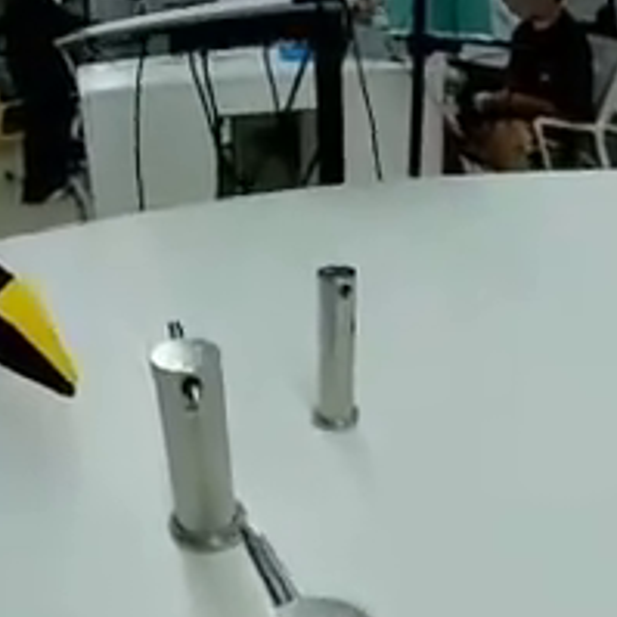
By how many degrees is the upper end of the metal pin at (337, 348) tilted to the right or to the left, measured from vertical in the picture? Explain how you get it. Ends: upper (339, 267); lower (334, 429)
Result: 1 deg to the right.
